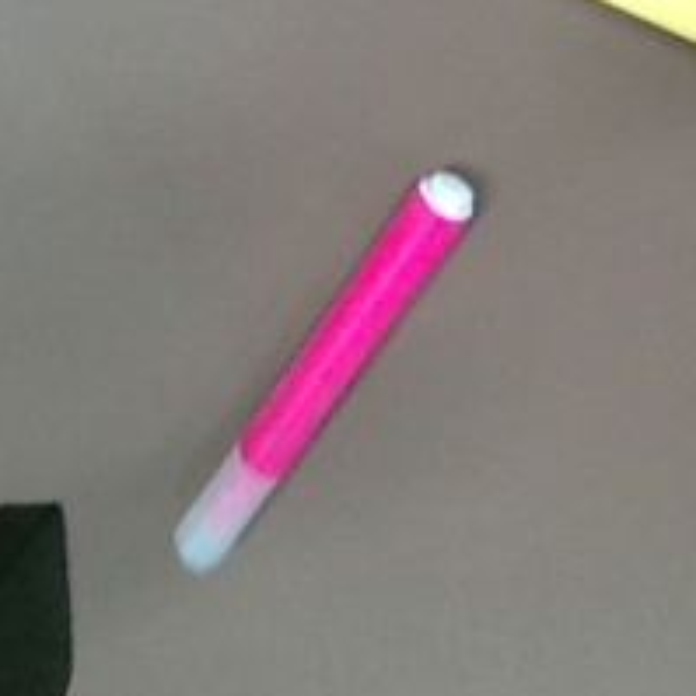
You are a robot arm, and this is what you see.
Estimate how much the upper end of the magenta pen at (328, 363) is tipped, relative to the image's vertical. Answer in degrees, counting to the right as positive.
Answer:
35
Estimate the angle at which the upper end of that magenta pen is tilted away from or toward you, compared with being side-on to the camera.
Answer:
toward by 31°
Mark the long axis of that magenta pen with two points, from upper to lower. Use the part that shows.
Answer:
(461, 176) and (184, 566)
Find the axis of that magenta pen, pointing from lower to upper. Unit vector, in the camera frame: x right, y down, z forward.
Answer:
x=0.50, y=-0.71, z=-0.49
